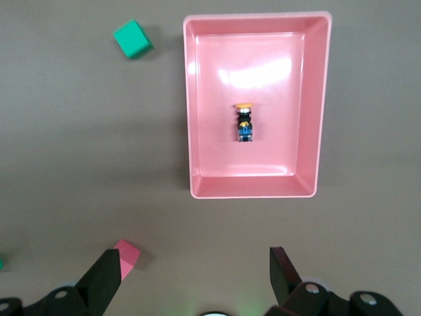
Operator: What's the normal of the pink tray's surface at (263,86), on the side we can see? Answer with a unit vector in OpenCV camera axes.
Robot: x=-0.04, y=0.27, z=-0.96
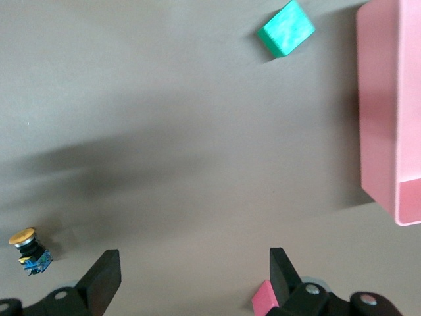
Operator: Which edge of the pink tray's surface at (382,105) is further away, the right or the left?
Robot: the left edge
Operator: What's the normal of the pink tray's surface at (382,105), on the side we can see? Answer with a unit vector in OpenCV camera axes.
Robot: x=-0.98, y=0.19, z=0.11
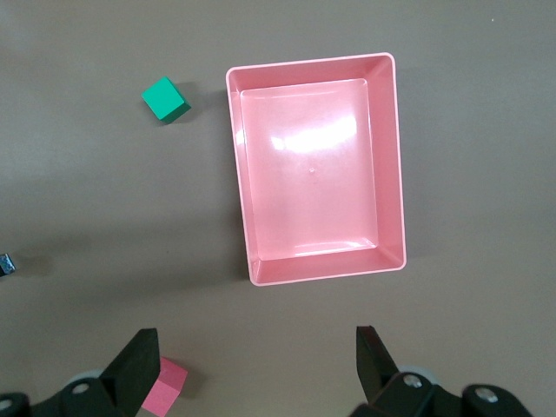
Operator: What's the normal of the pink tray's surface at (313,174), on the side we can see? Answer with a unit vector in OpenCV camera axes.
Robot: x=0.02, y=0.14, z=-0.99
